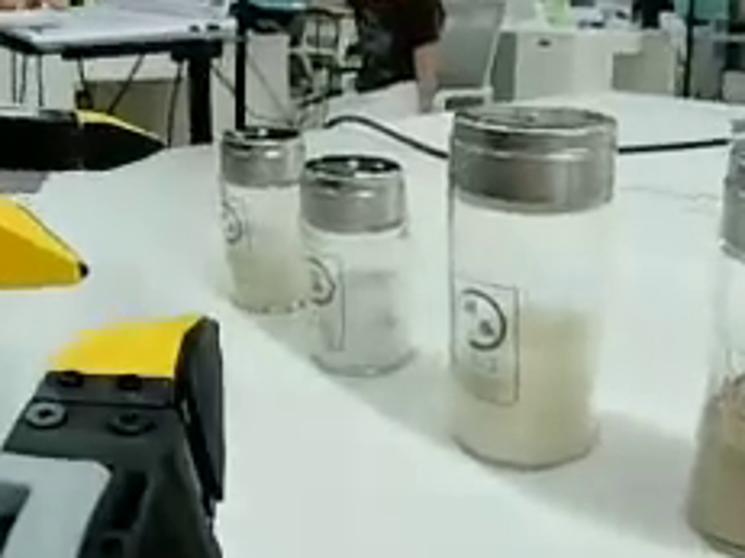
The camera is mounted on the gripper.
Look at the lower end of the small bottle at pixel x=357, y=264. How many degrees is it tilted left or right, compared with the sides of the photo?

1 degree right.

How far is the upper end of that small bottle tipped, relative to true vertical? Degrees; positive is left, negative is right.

-3

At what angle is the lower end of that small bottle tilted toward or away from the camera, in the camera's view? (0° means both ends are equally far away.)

20 degrees away from the camera.

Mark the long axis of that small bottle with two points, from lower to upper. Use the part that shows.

x=360, y=373 and x=358, y=155

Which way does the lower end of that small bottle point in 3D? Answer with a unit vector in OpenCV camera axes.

x=-0.02, y=0.93, z=0.36

